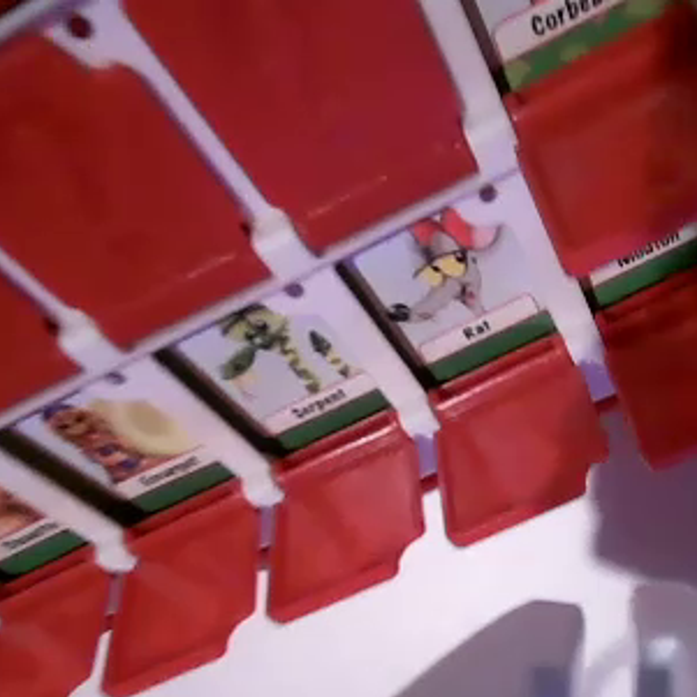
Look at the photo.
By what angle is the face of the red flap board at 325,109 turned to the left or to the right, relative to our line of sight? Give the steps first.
Normal (right, down, forward): x=0.11, y=0.62, z=-0.78
Result: right by 5 degrees
